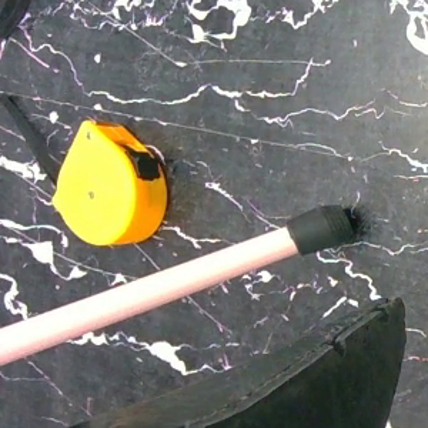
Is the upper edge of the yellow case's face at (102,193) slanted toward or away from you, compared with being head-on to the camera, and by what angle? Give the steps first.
Normal (right, down, forward): (-0.73, 0.03, -0.69)
Result: toward by 1°
